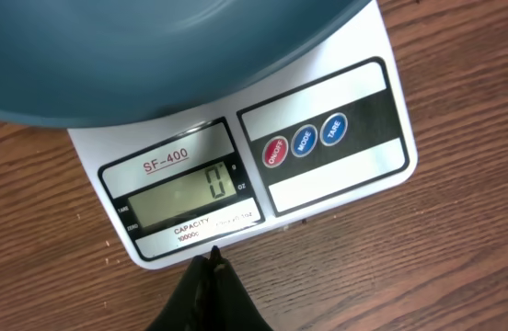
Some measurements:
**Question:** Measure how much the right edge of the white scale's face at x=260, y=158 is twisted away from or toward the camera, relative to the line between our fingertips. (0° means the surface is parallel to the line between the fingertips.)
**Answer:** toward by 1°

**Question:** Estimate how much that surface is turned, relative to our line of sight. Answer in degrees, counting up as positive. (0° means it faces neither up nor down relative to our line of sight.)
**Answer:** -12

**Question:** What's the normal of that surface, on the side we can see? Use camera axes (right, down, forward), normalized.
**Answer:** [0.10, 0.23, -0.97]

